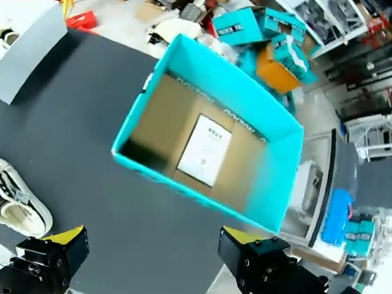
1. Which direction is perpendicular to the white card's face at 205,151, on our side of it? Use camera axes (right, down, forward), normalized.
[0.41, -0.14, -0.90]
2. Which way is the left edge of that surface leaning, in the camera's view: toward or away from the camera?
toward the camera
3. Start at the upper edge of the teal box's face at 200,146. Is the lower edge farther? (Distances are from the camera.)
no
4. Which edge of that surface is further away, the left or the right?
the right edge
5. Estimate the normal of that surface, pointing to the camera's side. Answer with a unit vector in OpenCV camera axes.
[0.41, -0.14, -0.90]
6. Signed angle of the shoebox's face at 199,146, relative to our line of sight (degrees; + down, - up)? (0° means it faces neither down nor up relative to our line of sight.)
-9
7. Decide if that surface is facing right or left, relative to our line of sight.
right
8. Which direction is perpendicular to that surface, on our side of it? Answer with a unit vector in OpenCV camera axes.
[0.41, -0.14, -0.90]
